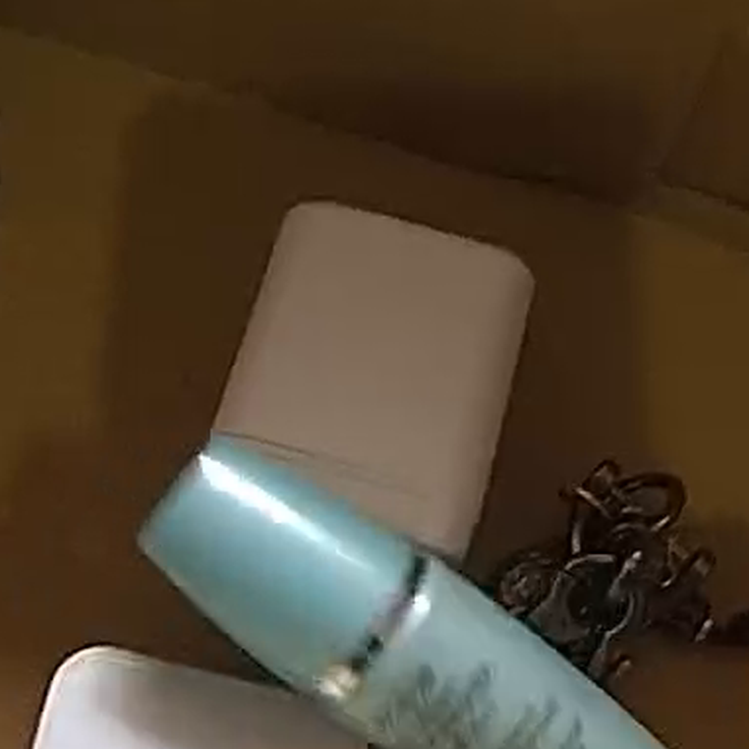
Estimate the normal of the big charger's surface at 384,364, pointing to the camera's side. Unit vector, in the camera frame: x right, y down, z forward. x=0.04, y=-0.32, z=-0.95
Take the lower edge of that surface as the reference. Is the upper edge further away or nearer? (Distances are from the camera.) further away
